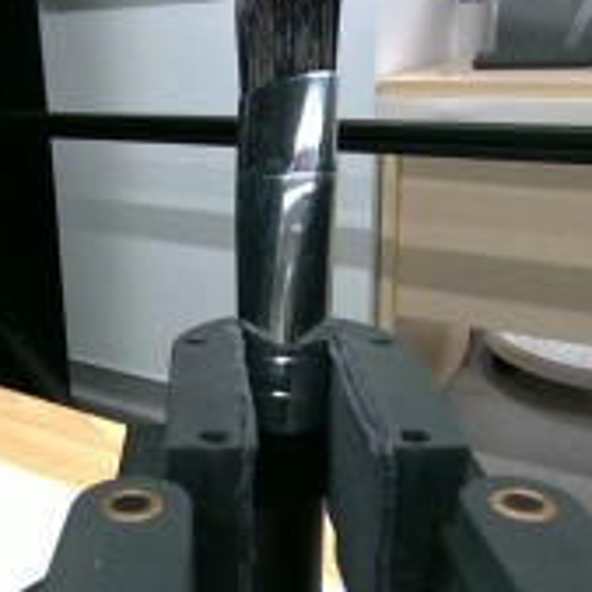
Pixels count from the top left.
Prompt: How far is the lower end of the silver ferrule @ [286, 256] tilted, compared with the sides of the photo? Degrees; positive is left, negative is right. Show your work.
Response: Ends: lower [280, 429]; upper [292, 75]
Result: 2

